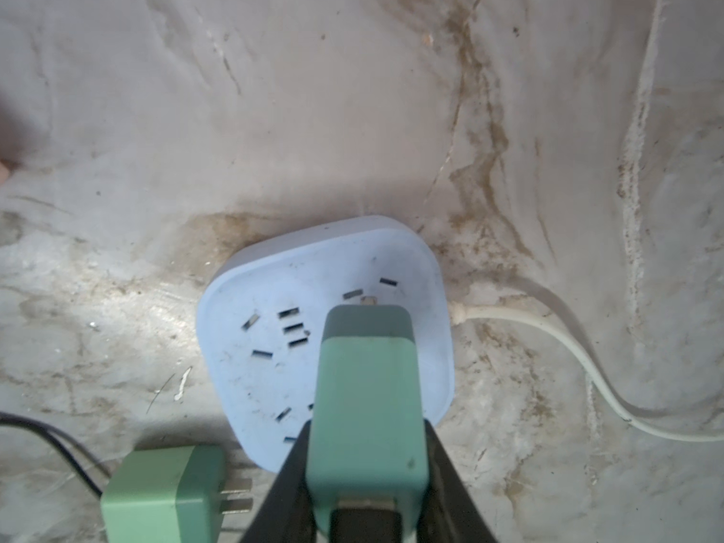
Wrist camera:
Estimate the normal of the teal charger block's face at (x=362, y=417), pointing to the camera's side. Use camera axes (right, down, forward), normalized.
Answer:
(0.02, -0.63, -0.77)
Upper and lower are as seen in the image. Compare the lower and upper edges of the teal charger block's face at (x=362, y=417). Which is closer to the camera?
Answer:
lower
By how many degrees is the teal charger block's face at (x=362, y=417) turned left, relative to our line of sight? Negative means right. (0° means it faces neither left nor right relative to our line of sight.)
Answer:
-1
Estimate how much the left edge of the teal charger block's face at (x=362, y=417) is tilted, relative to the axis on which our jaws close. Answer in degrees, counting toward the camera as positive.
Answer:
2
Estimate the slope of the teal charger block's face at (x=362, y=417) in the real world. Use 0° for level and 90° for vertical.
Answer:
60 deg
